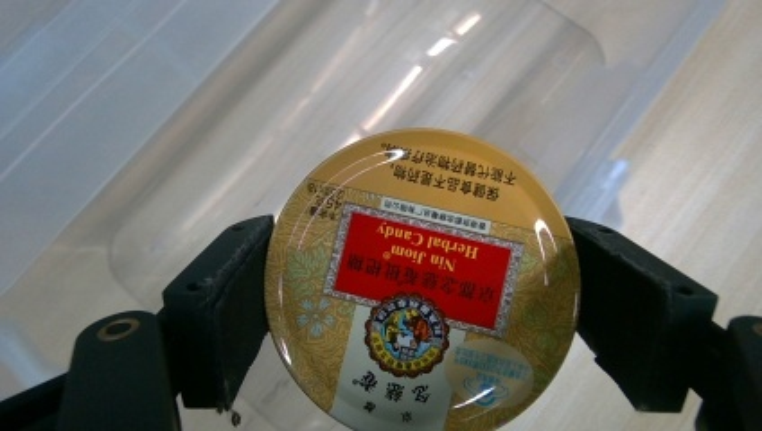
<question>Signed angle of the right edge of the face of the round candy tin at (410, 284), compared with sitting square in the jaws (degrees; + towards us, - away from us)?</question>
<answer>2</answer>
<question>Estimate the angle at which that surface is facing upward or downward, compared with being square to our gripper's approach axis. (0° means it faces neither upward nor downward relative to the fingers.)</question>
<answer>22° up</answer>
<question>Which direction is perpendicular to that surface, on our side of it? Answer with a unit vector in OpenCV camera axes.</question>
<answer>(-0.03, -0.08, -1.00)</answer>
